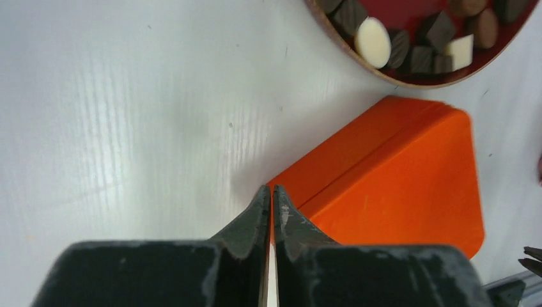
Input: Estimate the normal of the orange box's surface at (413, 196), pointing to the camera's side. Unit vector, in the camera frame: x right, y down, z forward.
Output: x=0.37, y=0.29, z=-0.88
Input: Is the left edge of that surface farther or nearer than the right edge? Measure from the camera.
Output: nearer
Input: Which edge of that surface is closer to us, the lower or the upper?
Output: upper
